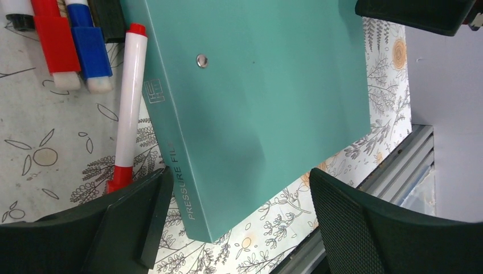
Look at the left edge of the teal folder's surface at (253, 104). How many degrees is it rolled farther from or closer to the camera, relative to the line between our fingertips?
40 deg closer
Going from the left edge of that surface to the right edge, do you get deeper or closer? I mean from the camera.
deeper
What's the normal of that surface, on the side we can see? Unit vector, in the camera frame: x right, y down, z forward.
x=0.64, y=0.07, z=-0.77
